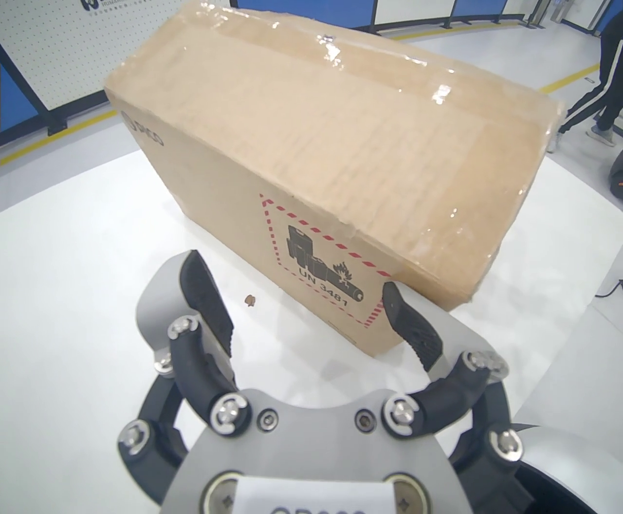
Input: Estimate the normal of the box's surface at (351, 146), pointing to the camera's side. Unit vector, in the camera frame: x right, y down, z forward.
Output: [-0.13, -0.33, -0.93]
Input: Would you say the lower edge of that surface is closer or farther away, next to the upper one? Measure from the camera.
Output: closer
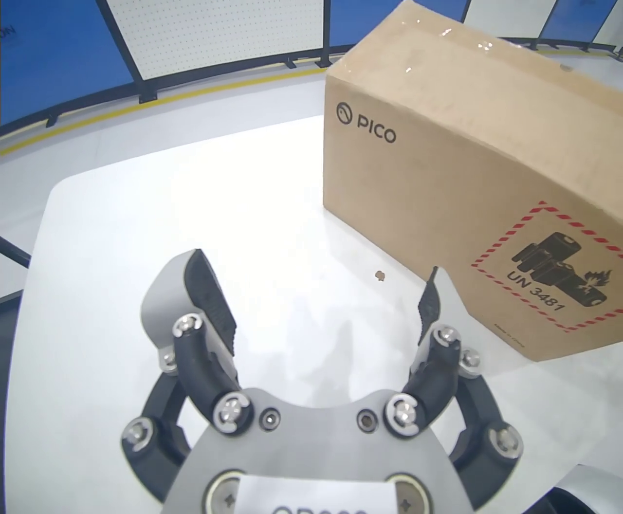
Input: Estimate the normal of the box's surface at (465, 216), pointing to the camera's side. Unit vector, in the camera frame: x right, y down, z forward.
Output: [-0.71, 0.61, -0.36]
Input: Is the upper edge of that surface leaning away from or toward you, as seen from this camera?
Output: toward me
